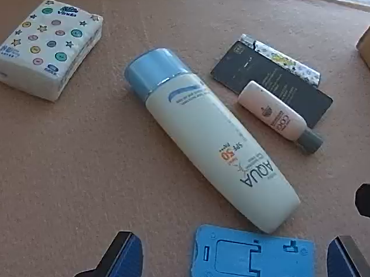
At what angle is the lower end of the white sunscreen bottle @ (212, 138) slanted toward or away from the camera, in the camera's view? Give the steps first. Ends: lower (284, 222); upper (141, 53)
Axis, upper to lower (right, down, forward): (0.61, 0.74, -0.27)
Result: 14 degrees toward the camera
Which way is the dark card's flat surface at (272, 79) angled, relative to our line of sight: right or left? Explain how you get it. Normal (right, down, forward): (0.14, -0.43, -0.89)
Result: Right
